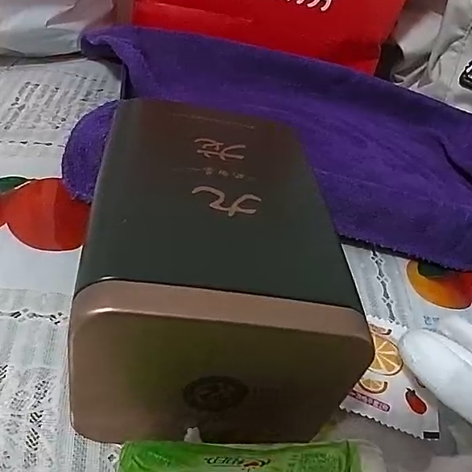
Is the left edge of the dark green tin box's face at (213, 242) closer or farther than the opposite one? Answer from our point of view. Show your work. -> Normal (right, down, forward): x=0.24, y=-0.75, z=-0.61
Result: Closer.
